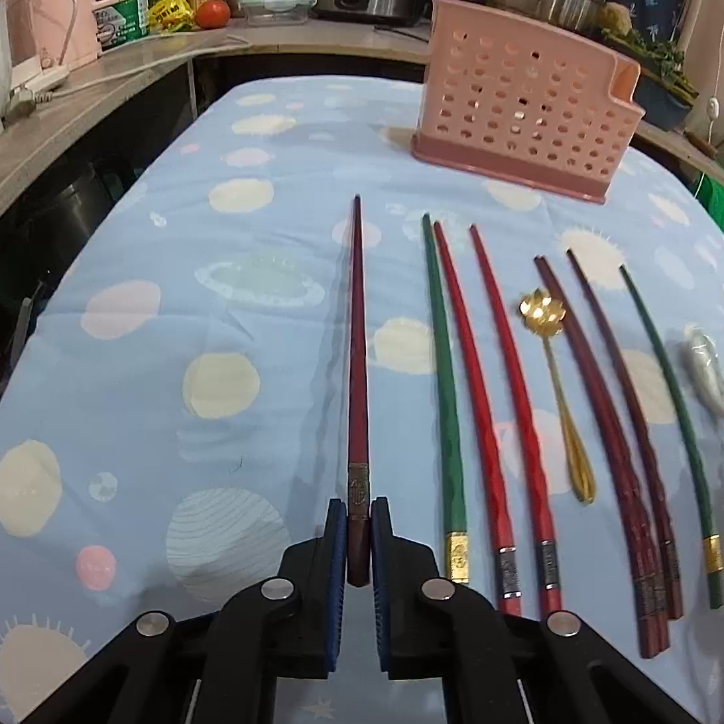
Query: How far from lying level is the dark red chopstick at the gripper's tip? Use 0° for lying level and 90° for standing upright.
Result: 9°
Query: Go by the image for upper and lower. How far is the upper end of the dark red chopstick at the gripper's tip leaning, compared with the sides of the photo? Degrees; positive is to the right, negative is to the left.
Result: 0
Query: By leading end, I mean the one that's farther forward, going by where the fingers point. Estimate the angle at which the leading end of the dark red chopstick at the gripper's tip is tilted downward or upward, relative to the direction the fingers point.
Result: 36° upward
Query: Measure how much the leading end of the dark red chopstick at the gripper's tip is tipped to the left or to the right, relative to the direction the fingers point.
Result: 0°
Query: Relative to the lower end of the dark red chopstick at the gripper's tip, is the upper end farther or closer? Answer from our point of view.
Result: farther
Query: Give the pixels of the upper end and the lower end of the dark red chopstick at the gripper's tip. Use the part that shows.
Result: (356, 195) and (359, 586)
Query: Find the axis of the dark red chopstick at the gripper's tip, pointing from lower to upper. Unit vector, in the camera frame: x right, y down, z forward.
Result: x=-0.01, y=-0.71, z=0.70
